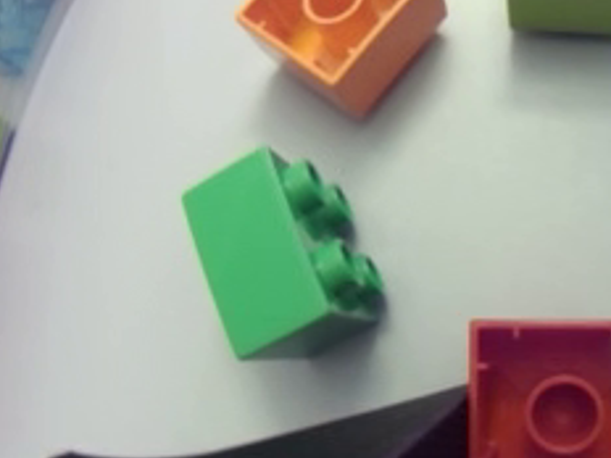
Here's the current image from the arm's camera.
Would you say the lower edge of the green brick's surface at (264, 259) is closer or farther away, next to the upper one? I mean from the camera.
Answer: closer
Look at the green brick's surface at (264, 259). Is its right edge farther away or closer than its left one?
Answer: closer
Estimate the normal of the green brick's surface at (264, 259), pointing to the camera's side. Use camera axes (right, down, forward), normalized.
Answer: x=-0.37, y=-0.19, z=-0.91
